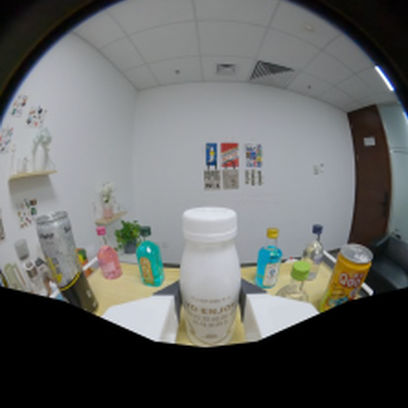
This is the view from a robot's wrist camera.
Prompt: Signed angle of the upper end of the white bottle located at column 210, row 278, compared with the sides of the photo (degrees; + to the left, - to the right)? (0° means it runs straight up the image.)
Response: 2

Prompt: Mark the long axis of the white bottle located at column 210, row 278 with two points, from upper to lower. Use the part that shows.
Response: column 207, row 207 and column 212, row 346

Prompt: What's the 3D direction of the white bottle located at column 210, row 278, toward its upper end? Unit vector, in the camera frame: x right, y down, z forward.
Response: x=-0.04, y=-1.00, z=-0.06

